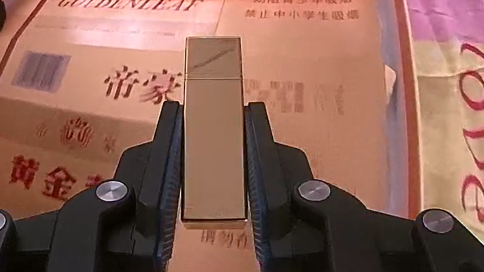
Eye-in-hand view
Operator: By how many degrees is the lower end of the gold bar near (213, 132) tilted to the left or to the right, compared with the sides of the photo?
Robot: To the left by 1°
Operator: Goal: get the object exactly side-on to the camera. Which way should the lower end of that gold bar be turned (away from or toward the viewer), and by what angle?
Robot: Turn it away from the viewer by 25°
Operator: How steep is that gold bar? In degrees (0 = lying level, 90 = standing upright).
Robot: 1°
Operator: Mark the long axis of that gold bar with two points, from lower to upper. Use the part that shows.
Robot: (212, 226) and (215, 37)
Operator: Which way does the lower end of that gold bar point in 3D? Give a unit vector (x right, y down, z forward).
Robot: x=0.03, y=0.92, z=-0.39
